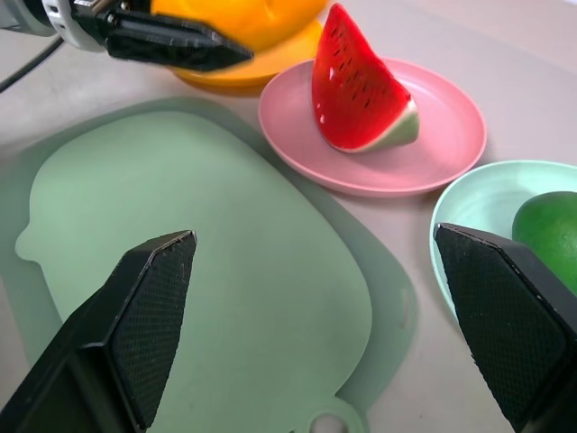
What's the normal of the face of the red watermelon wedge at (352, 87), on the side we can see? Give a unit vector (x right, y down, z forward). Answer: [-0.88, -0.06, -0.48]
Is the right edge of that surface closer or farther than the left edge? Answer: Closer
